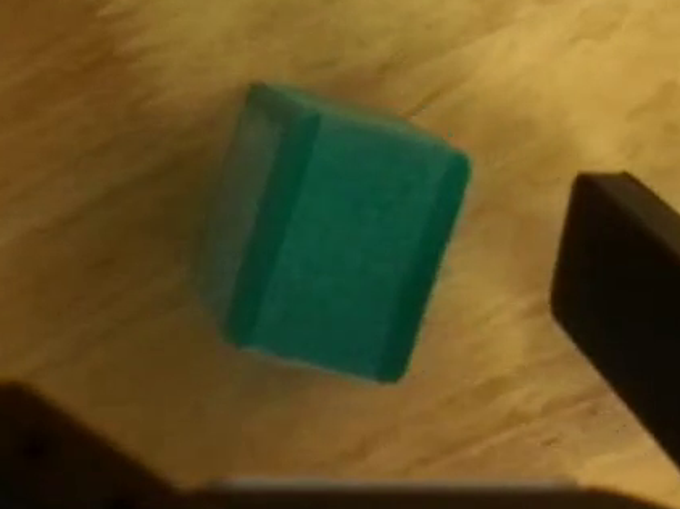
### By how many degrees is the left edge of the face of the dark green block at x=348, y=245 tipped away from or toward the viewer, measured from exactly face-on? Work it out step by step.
Normal (right, down, forward): x=0.23, y=0.24, z=-0.94
Result: 14° toward

